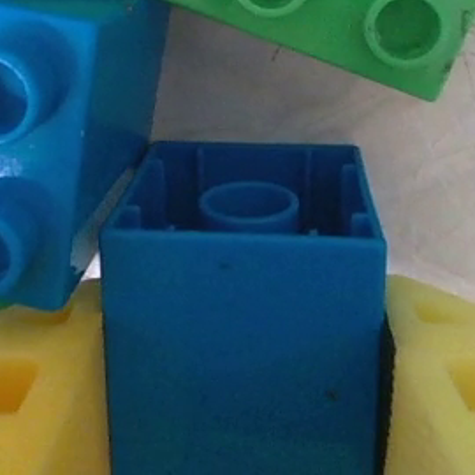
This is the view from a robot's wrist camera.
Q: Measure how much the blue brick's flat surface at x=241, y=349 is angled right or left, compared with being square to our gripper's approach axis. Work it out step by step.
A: Normal (right, down, forward): x=-0.05, y=0.40, z=-0.91
Fingers: x=0.00, y=-0.66, z=0.76
Result: 3 degrees left
